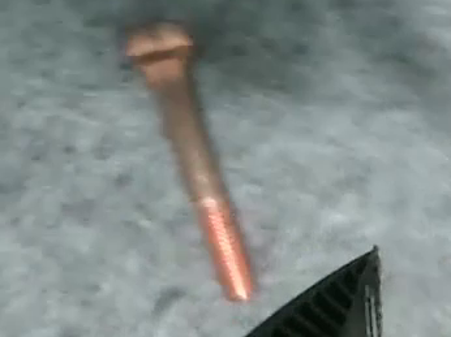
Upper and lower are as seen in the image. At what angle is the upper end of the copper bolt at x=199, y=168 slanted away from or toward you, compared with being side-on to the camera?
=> 7 degrees toward
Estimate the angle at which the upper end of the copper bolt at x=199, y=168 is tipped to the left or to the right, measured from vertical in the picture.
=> 19 degrees left
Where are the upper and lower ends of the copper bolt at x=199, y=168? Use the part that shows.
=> x=149, y=26 and x=245, y=300
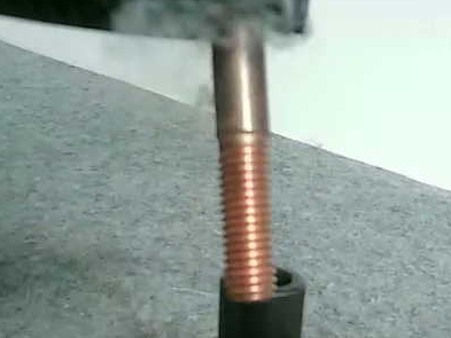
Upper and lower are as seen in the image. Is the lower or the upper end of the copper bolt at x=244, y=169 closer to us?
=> Lower
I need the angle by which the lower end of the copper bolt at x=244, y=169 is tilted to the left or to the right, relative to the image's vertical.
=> 2 degrees right
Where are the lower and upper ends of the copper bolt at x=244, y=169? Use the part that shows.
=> x=249, y=301 and x=238, y=24
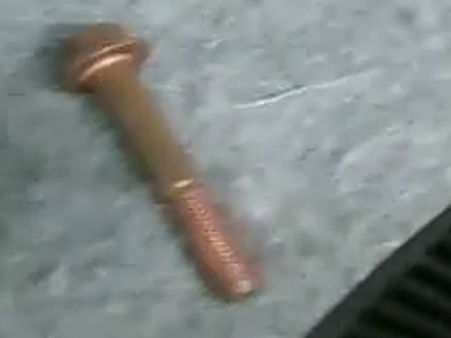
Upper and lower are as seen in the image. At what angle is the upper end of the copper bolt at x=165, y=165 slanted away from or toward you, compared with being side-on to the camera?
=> 17 degrees away
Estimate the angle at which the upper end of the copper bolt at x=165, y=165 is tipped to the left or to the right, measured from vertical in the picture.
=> 31 degrees left
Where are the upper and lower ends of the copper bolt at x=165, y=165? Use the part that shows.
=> x=83, y=29 and x=245, y=297
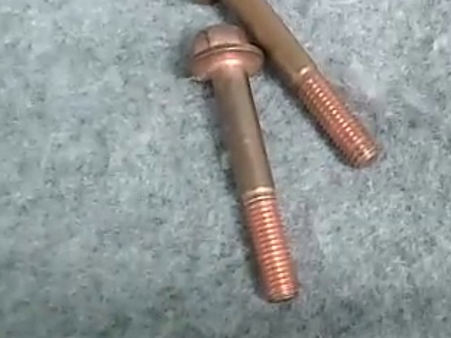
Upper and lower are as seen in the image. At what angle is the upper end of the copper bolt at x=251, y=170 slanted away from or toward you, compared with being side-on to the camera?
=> 18 degrees away
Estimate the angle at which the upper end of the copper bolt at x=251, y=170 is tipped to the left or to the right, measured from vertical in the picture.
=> 14 degrees left
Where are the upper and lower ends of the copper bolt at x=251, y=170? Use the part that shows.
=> x=215, y=26 and x=283, y=301
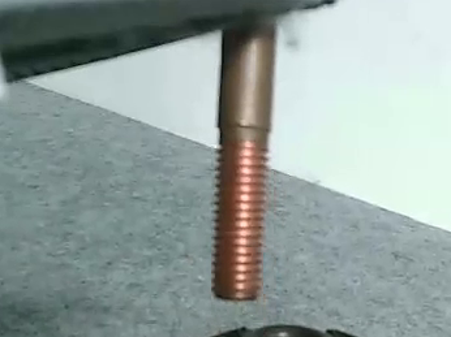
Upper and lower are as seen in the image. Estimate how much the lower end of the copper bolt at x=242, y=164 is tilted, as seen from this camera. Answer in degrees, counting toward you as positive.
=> 5
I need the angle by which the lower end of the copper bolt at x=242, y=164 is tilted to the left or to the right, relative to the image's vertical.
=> 3 degrees left
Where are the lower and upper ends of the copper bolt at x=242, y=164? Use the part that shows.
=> x=234, y=300 and x=251, y=21
